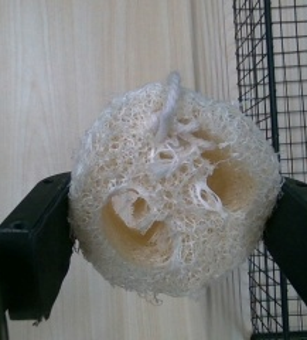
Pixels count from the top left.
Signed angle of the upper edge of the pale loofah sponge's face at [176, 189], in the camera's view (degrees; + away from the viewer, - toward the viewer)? -12
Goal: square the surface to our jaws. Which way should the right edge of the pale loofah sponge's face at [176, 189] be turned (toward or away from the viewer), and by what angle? Turn it toward the viewer by 5 deg
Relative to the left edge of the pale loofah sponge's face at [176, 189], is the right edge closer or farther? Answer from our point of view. Farther
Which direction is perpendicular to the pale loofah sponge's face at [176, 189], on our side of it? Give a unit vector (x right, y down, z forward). x=0.14, y=0.14, z=-0.98
